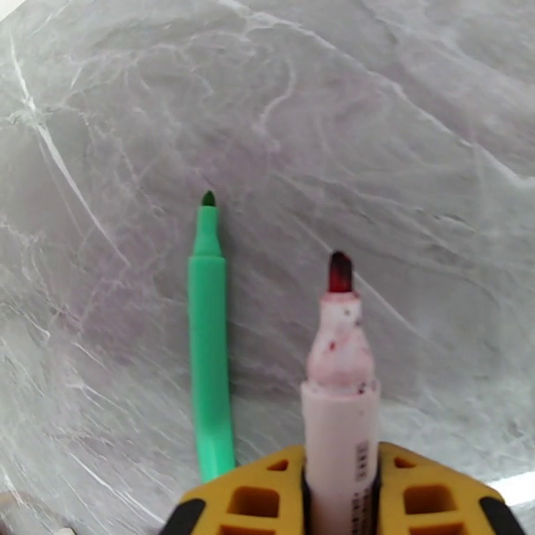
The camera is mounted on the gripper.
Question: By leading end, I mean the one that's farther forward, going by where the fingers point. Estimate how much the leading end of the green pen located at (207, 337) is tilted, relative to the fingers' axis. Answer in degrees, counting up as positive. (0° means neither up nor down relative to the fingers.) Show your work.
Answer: Ends: upper (211, 191); lower (220, 481)
Axis, lower to upper (right, down, forward): (0.00, -0.99, 0.11)
Fingers: (0.18, -0.44, 0.88)
Result: 58

